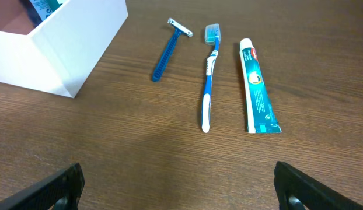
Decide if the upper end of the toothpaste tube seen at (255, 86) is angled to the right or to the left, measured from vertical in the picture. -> Left.
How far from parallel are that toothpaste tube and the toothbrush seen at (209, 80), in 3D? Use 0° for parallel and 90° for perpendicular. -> 11°.
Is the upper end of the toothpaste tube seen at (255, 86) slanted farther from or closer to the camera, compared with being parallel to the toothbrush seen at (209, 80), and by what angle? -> 9° closer.
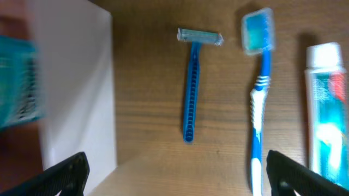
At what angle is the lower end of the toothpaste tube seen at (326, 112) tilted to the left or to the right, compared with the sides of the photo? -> 1° right.
